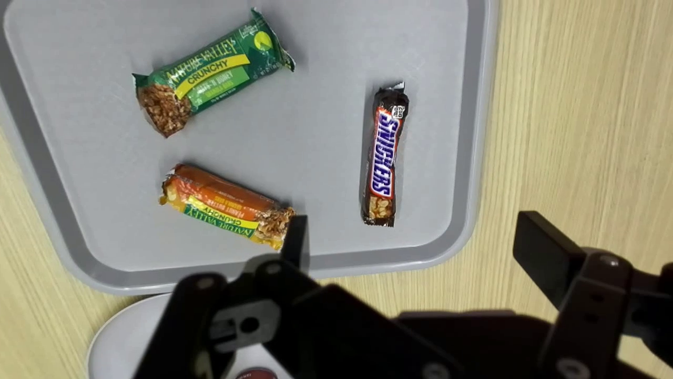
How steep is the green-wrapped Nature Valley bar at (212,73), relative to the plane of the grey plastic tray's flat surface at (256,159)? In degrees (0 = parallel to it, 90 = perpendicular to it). 2°.
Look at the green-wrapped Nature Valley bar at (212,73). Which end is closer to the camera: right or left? The right end.
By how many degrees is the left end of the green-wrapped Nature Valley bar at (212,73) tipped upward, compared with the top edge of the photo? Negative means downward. -31
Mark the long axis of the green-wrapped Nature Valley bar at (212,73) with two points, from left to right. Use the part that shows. (144,114) and (278,33)
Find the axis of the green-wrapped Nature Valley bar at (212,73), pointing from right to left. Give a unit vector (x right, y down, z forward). (-0.88, 0.44, 0.17)
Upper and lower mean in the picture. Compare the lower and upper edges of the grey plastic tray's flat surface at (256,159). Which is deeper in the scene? The lower edge.
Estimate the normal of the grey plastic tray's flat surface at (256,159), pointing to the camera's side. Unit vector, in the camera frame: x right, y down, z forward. (0.08, 0.42, -0.91)
